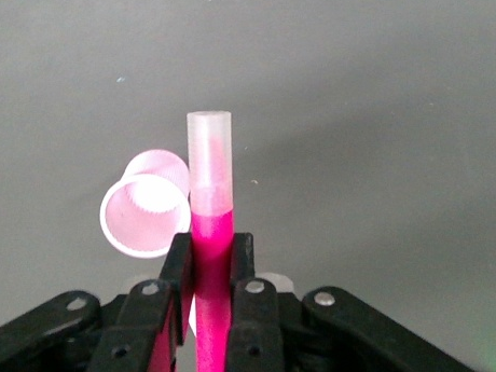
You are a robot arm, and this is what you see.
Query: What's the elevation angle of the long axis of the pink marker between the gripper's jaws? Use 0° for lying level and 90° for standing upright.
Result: 8 degrees.
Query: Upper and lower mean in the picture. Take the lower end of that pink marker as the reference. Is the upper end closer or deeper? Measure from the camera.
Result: Closer.
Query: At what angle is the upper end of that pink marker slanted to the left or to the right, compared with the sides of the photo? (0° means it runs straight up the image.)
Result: Left by 1 degree.
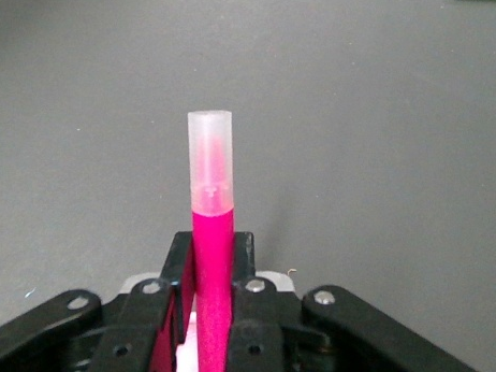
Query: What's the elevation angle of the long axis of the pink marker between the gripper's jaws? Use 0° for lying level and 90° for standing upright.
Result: 21 degrees.
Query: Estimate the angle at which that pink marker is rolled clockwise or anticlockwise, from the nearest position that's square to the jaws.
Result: Anticlockwise by 1 degree.
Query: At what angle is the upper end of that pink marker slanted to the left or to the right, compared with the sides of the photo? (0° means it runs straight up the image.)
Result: Left by 2 degrees.
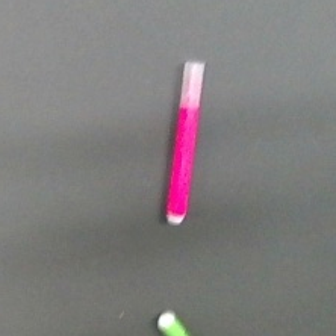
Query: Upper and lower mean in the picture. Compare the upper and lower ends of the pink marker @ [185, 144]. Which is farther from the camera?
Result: Lower.
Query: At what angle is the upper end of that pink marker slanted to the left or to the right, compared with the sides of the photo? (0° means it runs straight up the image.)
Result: Right by 7 degrees.
